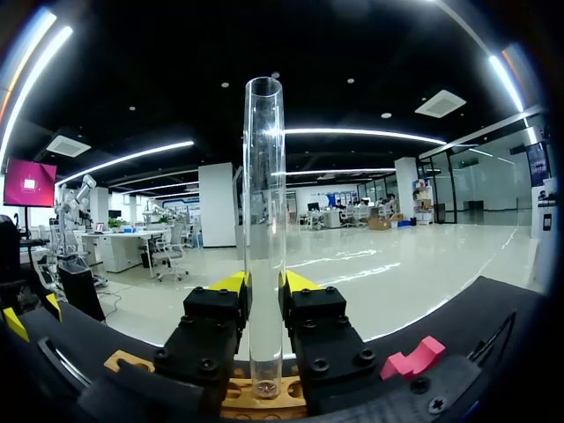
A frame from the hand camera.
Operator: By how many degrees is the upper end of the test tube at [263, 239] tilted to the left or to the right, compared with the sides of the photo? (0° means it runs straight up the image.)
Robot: Left by 1°.
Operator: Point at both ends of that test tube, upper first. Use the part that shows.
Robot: [262, 77] and [268, 397]
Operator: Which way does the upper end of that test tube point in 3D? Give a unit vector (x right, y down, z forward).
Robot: (-0.02, -1.00, 0.06)
